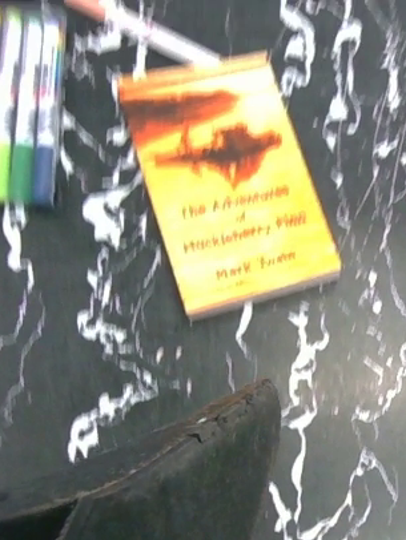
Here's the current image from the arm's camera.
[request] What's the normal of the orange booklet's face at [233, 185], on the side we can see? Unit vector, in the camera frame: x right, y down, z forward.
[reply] (-0.15, -0.31, -0.94)
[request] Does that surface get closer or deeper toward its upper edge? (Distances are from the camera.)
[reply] deeper
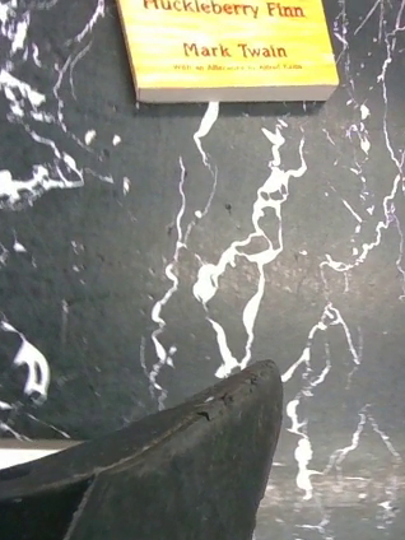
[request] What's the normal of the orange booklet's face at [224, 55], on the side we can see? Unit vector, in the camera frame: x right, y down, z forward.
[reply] (0.06, -0.12, -0.99)
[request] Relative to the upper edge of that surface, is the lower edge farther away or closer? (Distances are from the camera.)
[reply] closer
